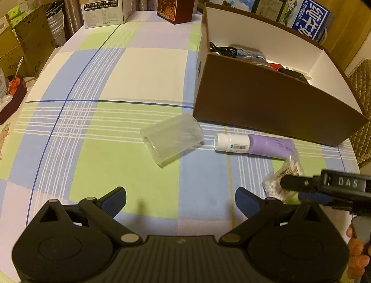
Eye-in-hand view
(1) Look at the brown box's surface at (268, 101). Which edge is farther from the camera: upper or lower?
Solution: lower
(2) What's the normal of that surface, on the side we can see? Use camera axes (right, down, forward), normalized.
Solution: [-0.09, 0.87, -0.49]
